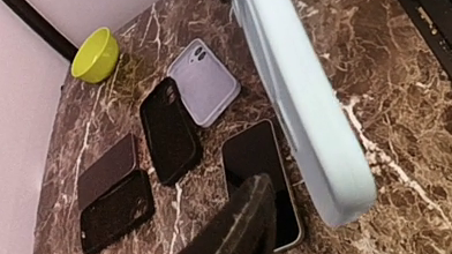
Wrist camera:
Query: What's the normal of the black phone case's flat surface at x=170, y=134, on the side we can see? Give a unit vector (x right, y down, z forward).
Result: (-0.64, -0.37, -0.67)
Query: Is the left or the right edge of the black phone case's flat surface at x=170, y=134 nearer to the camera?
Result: Right
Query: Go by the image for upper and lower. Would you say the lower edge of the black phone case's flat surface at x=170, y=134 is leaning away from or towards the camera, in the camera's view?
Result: Towards
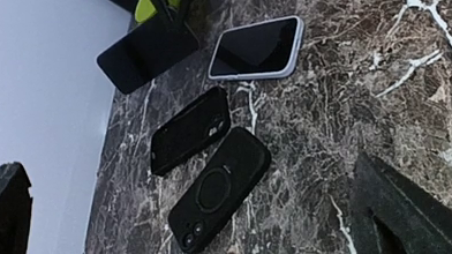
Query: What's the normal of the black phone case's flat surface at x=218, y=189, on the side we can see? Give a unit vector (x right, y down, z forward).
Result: (-0.70, -0.34, -0.62)
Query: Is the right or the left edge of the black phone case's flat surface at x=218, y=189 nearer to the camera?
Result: Right
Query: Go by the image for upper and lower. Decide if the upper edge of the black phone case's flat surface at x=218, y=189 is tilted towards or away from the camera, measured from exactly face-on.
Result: Away
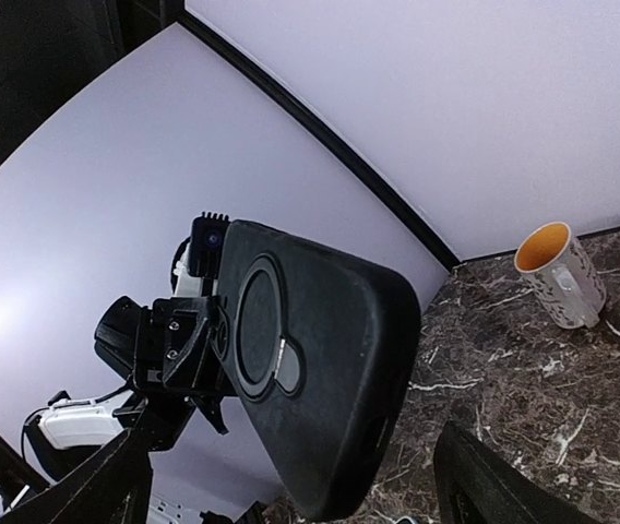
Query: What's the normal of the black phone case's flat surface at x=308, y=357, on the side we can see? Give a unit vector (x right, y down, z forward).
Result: (-0.89, -0.14, -0.44)
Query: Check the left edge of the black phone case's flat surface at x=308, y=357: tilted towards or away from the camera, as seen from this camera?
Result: Away
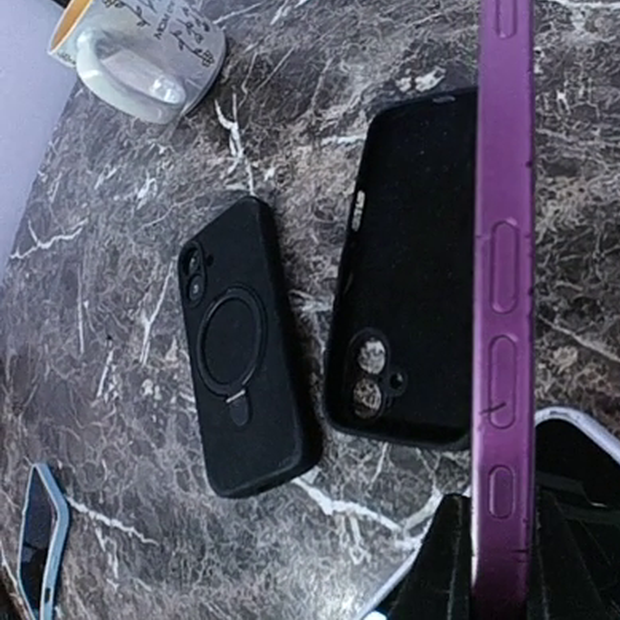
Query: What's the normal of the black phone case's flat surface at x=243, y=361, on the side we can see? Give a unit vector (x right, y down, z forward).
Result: (-0.68, -0.21, -0.71)
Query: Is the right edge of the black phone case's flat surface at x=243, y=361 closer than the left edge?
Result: Yep
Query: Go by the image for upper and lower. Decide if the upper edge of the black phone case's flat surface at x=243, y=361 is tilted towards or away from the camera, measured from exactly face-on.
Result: Away
